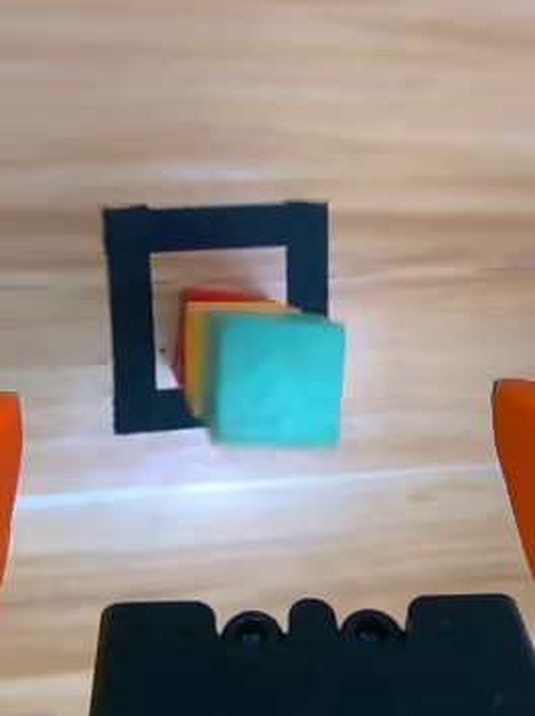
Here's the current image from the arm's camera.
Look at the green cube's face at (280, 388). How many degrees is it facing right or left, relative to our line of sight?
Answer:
11 degrees right
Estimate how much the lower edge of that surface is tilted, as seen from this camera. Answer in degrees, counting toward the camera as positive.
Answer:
-13
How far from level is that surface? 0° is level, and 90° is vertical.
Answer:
2 degrees
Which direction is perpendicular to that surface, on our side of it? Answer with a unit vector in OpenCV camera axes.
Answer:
(0.18, 0.18, -0.97)
